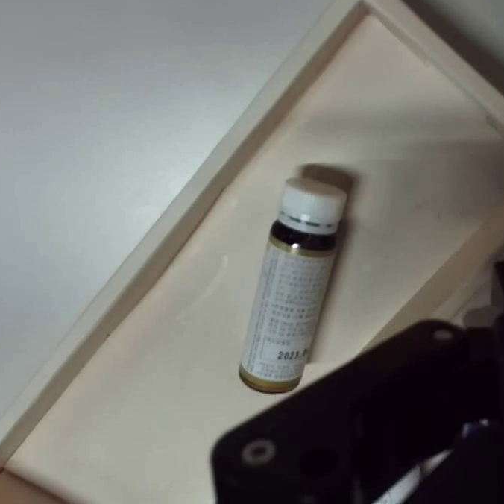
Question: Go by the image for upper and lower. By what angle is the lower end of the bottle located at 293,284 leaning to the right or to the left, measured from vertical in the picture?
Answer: 13° left

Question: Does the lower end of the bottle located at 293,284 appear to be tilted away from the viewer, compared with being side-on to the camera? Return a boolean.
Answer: True

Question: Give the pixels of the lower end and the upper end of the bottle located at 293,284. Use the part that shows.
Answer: 268,392 and 316,181

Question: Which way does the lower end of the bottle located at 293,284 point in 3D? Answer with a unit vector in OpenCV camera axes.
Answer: (-0.18, 0.93, 0.33)

